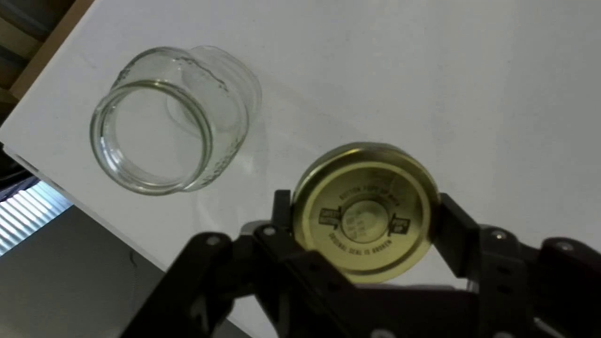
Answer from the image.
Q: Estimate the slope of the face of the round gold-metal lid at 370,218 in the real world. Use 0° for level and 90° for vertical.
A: 3 degrees
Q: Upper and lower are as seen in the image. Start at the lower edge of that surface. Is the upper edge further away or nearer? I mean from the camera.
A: nearer
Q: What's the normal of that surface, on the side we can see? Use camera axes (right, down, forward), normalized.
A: (-0.04, 0.30, -0.95)
